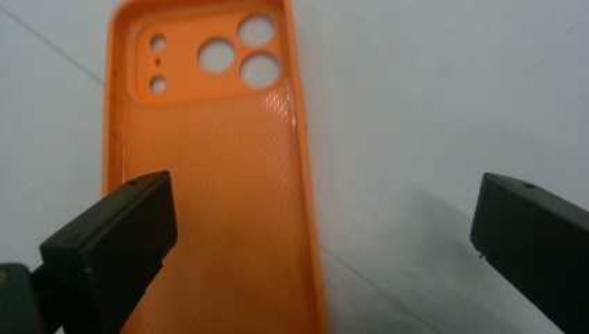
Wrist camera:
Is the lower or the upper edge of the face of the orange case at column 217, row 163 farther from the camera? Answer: The upper edge.
